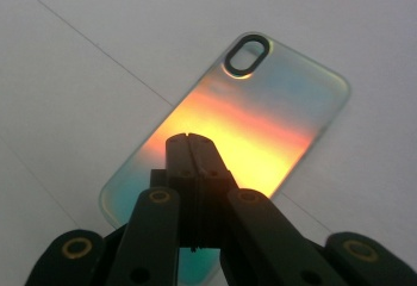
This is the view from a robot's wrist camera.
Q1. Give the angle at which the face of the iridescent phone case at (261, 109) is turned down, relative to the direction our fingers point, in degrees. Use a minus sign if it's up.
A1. -34

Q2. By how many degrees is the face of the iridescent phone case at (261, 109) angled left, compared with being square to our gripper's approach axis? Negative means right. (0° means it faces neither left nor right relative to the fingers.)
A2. 7

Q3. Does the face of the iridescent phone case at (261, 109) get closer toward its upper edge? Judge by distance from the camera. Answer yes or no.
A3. no

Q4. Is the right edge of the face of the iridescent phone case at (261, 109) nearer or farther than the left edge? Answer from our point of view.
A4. farther

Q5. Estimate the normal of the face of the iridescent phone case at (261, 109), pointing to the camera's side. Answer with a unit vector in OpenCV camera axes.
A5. [0.07, -0.27, -0.96]

